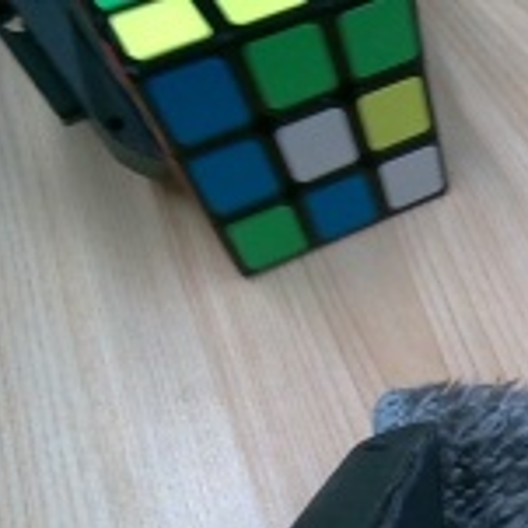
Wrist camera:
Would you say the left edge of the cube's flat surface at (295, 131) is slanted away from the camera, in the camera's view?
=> no
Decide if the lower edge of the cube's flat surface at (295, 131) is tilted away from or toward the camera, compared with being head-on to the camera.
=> away
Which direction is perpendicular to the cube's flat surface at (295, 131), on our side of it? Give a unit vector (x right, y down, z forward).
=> [0.27, 0.57, -0.78]
